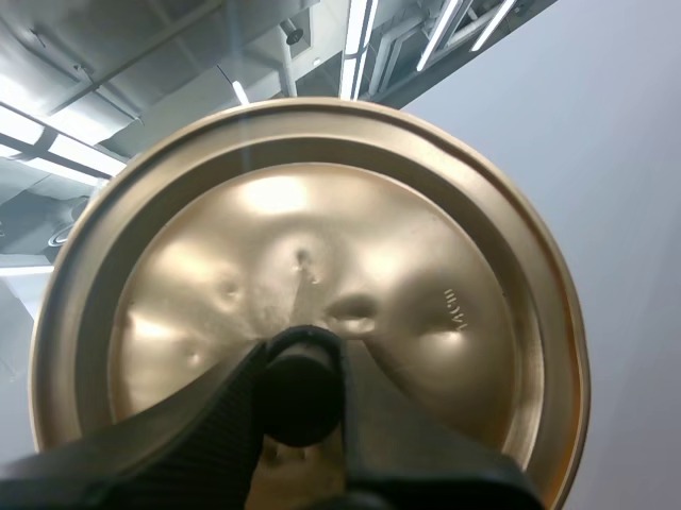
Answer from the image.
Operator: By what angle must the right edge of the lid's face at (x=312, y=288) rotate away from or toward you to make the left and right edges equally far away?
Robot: turn it away from me by 9 deg
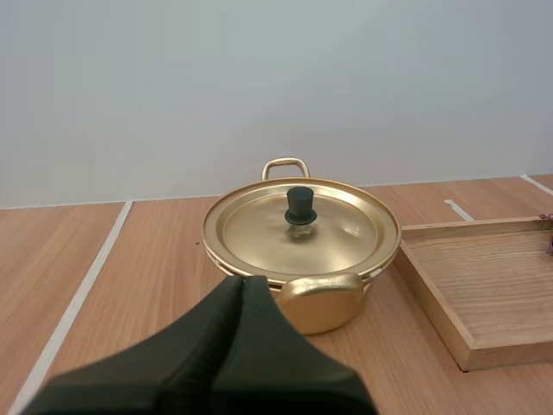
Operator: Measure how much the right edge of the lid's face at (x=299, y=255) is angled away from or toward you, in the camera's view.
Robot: away by 3 deg
